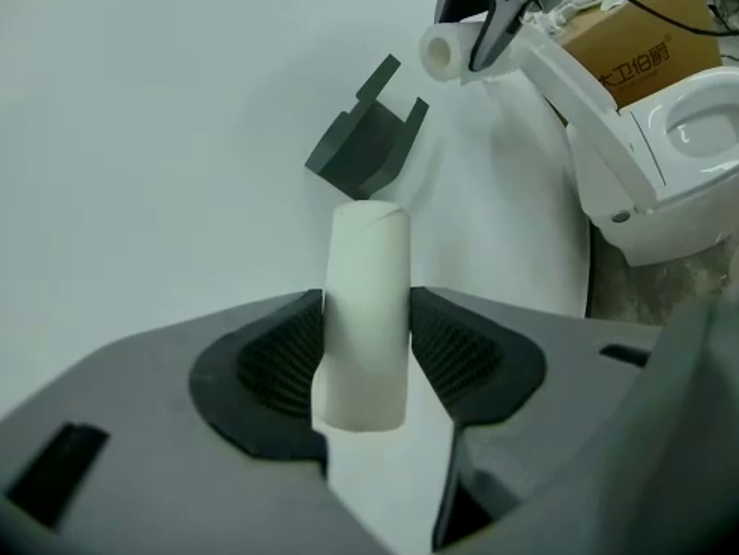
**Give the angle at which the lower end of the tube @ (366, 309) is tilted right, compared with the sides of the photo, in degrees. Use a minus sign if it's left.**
-2

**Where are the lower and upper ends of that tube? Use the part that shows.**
(361, 432) and (369, 200)

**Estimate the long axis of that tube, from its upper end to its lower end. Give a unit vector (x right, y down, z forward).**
x=-0.03, y=1.00, z=-0.05

